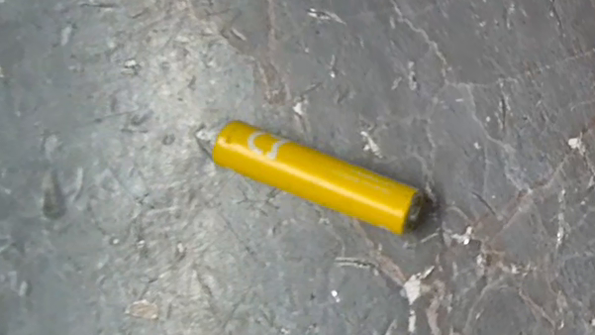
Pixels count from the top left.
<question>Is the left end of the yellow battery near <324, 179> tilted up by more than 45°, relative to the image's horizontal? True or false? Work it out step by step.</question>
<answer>Ends: left <215, 138>; right <420, 216>
Result: False.</answer>
